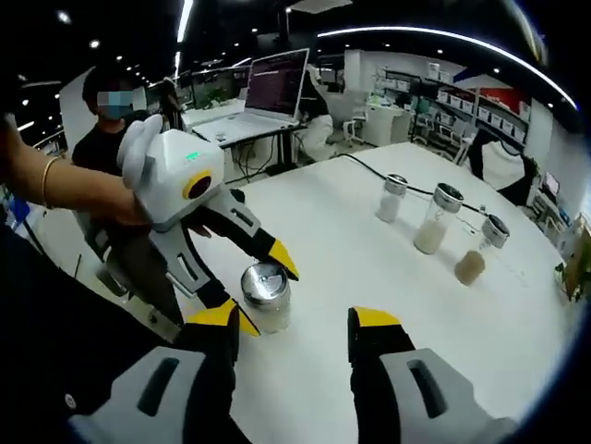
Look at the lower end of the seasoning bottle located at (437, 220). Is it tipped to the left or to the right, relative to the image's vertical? To the left
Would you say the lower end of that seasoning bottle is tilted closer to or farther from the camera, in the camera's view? Farther from the camera
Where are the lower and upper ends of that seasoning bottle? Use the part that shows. (421, 251) and (451, 187)
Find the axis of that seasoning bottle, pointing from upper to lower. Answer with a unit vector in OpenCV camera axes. [-0.01, 0.78, 0.62]
